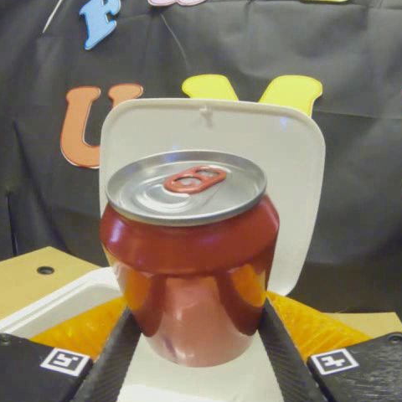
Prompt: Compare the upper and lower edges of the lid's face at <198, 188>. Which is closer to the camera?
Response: Lower.

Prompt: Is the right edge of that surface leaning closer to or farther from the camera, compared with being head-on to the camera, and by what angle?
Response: 5 deg closer.

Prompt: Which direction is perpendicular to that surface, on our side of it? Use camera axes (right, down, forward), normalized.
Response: (-0.04, -0.77, -0.63)

